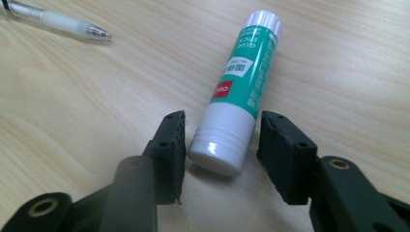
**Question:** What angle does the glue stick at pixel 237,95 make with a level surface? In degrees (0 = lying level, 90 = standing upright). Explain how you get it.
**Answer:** Ends: lower 211,171; upper 265,11
Axis, upper to lower (right, down, forward): [-0.33, 0.83, -0.44]
Up: [-0.01, -0.47, -0.88]
Result: 0°

